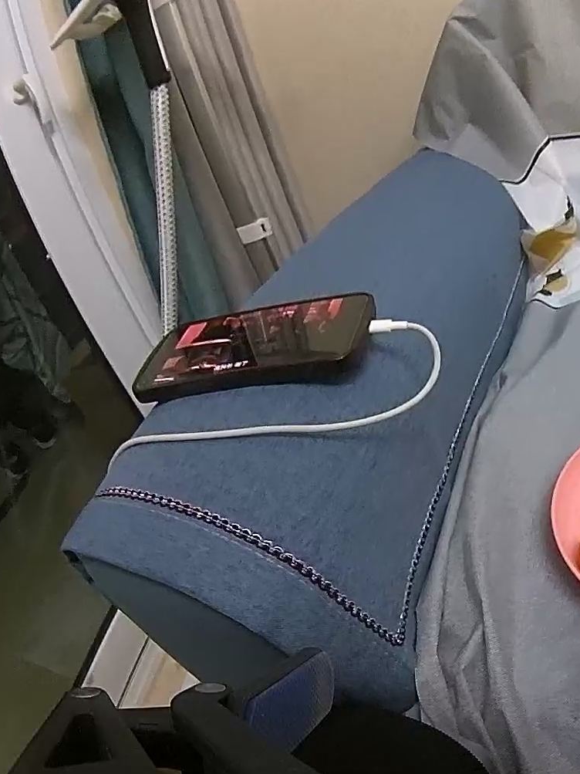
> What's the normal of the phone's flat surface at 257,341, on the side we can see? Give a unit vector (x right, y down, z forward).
(-0.32, -0.76, -0.57)
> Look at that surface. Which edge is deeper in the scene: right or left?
the left edge
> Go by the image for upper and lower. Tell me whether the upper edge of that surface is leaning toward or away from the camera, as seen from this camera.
away from the camera
